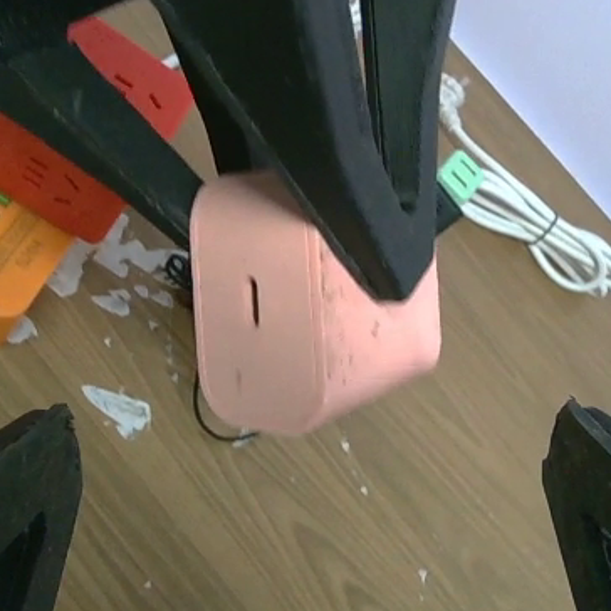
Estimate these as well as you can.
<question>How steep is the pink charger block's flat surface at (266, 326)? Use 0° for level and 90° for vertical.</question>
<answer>72 deg</answer>
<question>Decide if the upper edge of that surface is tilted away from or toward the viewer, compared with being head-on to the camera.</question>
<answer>toward</answer>
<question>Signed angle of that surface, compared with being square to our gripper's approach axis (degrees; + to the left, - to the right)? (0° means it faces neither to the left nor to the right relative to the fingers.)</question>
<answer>29</answer>
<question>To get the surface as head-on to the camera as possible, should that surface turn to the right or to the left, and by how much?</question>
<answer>turn it 31 deg right</answer>
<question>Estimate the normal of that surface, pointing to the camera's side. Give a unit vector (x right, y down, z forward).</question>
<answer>[-0.46, 0.16, -0.87]</answer>
